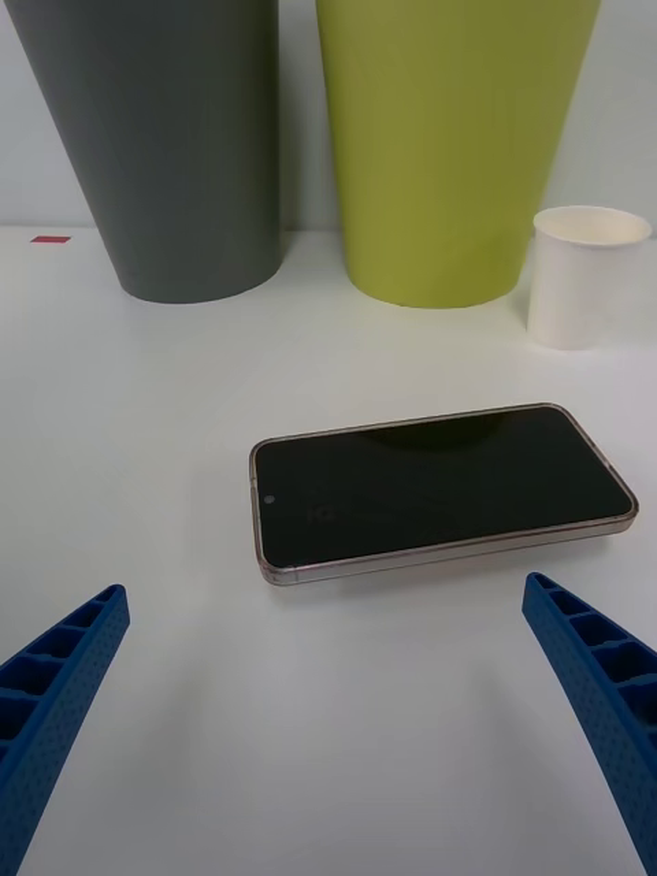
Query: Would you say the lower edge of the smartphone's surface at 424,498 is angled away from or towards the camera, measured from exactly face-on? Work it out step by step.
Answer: Normal (right, down, forward): [-0.03, -0.74, -0.67]
Result: Towards.
